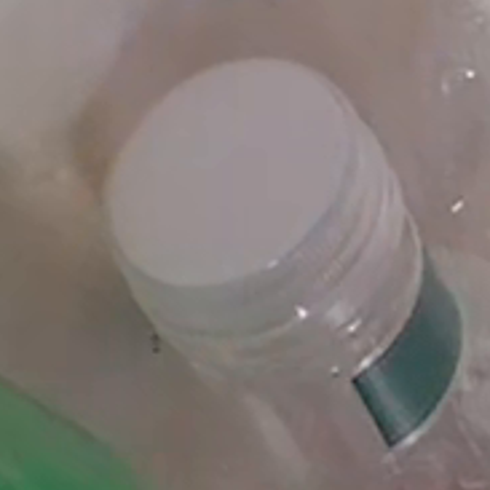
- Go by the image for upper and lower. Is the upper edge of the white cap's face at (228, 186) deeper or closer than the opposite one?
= Deeper.
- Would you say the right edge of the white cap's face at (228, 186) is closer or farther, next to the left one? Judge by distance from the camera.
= Closer.
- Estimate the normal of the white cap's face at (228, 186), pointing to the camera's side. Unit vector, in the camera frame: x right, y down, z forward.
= (-0.36, -0.55, -0.76)
